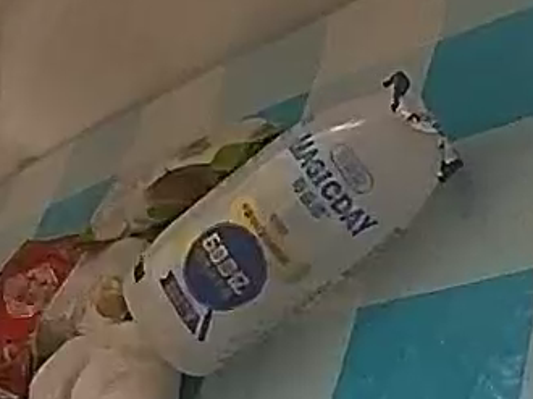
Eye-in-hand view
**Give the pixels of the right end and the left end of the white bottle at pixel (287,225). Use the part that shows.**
(431,108) and (147,346)

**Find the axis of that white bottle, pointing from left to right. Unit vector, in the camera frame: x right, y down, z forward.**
x=0.75, y=-0.63, z=-0.17

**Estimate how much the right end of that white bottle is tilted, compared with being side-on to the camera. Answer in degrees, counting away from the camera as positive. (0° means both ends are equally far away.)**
-10

